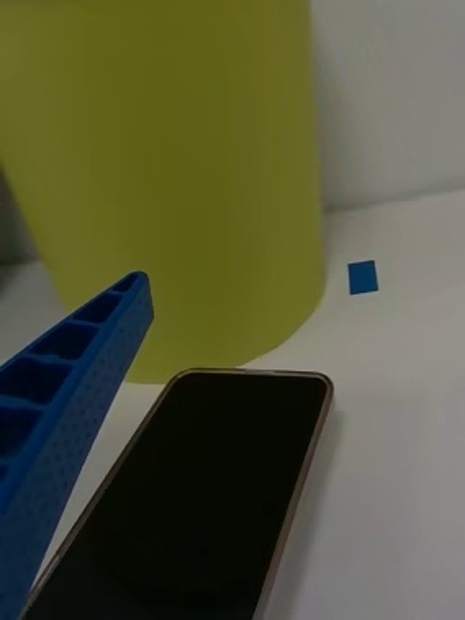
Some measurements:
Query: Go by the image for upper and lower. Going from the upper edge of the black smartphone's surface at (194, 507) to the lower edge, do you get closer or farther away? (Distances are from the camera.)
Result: Closer.
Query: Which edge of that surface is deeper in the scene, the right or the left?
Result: Left.
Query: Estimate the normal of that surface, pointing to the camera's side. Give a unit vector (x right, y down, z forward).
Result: x=-0.20, y=-0.81, z=-0.55
